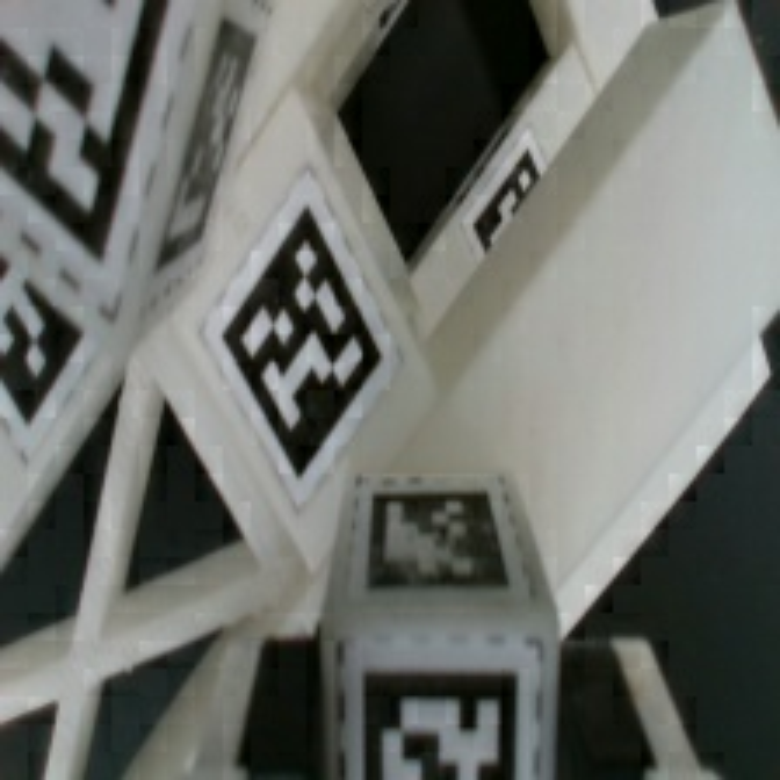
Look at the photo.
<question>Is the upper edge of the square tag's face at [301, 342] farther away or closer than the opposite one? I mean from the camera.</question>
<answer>Closer.</answer>
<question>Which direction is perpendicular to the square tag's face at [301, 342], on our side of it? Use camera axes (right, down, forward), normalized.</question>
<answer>x=0.05, y=0.27, z=-0.96</answer>
